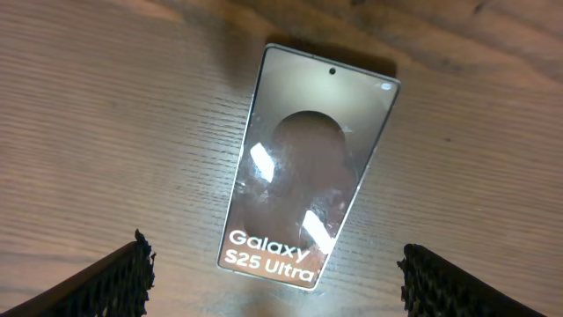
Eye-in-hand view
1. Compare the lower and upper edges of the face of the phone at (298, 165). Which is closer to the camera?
Upper.
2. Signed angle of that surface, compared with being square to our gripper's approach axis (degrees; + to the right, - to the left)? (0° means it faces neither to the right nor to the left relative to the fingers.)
-4
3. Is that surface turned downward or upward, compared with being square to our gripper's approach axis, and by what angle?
Up by 3 deg.
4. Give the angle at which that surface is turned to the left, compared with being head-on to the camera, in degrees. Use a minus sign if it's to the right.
2
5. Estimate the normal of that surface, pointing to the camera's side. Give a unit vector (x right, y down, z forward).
[-0.08, 0.39, -0.92]
